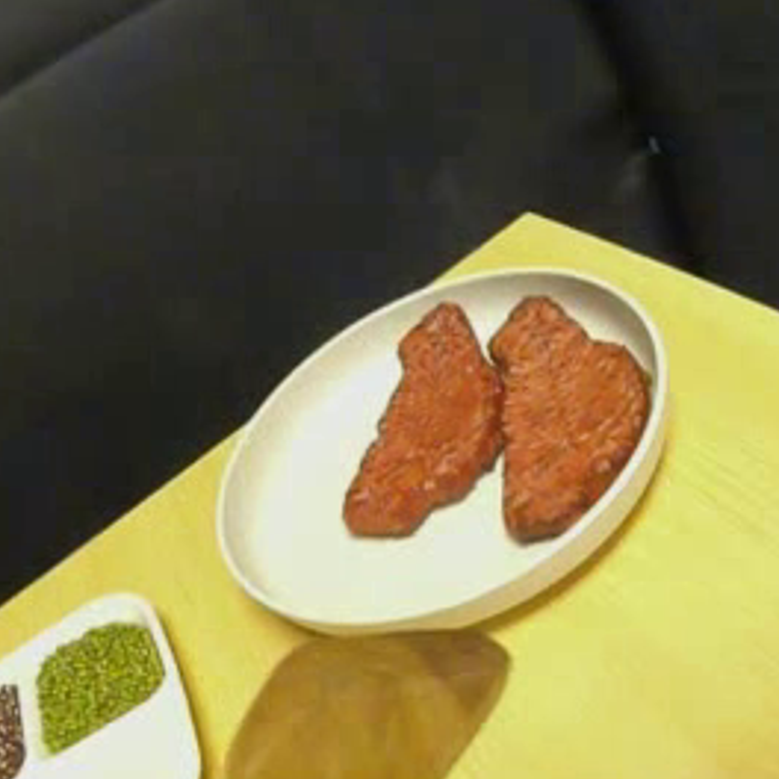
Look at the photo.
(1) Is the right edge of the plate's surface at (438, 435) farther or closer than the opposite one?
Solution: closer
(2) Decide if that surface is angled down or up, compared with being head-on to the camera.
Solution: up
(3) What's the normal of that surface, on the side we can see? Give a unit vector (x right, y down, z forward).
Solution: [-0.55, -0.61, -0.57]
